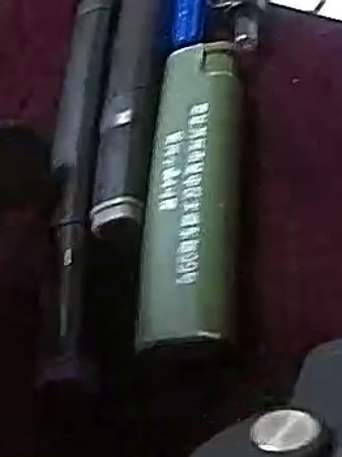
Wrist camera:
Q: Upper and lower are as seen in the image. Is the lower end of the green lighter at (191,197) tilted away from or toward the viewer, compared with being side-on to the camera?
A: Toward the viewer
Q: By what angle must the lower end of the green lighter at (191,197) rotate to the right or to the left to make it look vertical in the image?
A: Turn it to the right by 5 degrees
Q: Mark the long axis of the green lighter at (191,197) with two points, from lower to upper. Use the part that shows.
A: (180,354) and (209,41)
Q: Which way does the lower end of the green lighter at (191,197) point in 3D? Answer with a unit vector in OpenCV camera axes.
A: x=-0.10, y=0.84, z=-0.53
